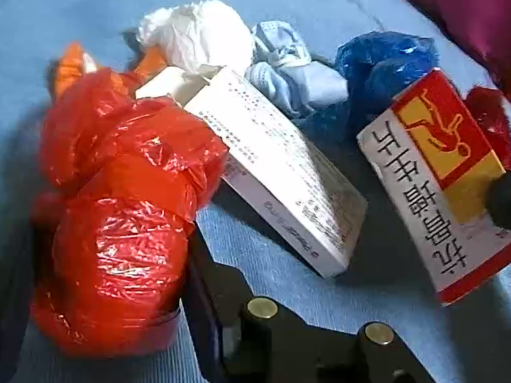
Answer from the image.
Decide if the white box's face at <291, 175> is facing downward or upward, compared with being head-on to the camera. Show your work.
Normal (right, down, forward): x=0.60, y=-0.34, z=-0.72
Result: Upward.
